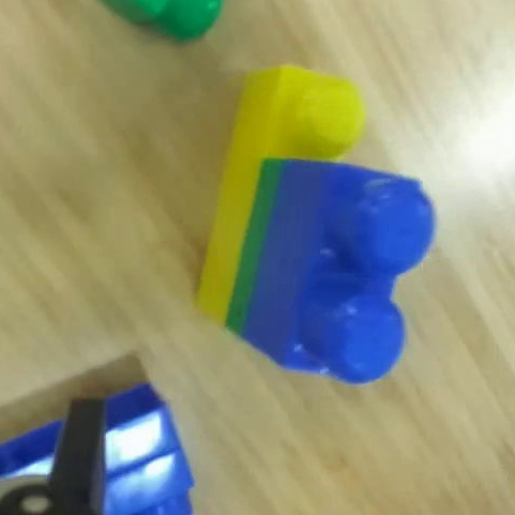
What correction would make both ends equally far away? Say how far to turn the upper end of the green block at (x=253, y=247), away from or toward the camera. turn it away from the camera by 4 degrees
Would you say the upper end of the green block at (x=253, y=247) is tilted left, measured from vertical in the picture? no
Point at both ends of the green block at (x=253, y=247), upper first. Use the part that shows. (x=274, y=158) and (x=232, y=334)
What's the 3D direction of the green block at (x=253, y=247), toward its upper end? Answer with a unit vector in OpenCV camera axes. (0.23, -0.97, -0.09)
